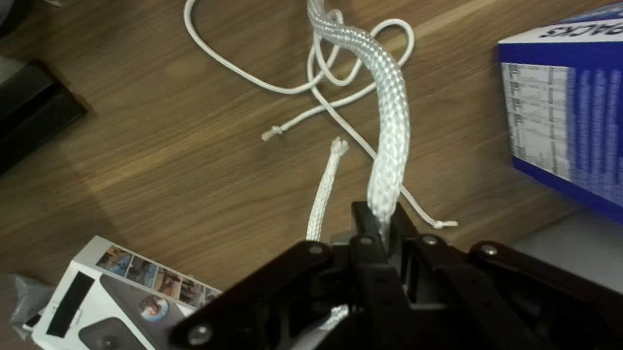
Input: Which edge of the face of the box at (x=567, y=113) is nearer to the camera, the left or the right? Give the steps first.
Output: Normal (right, down, forward): x=-0.95, y=0.31, z=0.03
Result: right
